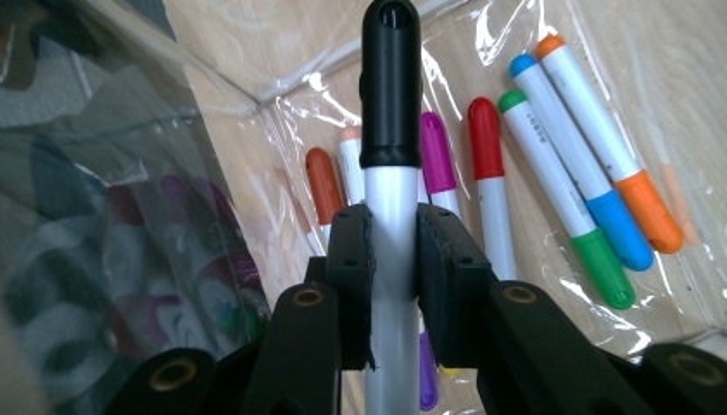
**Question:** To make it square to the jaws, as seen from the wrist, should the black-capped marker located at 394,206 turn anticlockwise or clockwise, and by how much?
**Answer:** Turn it 2° clockwise

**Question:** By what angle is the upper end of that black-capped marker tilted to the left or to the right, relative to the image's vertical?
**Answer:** 1° left

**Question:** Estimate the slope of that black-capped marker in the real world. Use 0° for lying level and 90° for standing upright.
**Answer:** 1°

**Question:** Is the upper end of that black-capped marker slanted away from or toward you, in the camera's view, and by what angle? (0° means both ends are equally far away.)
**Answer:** 1° toward

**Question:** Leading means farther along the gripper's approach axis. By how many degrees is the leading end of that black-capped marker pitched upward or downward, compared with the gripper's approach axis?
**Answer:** 73° up

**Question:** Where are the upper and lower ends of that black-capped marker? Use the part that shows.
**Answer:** 389,0 and 398,413

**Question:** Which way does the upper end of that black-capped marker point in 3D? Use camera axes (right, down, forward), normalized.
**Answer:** x=-0.02, y=-1.00, z=-0.01

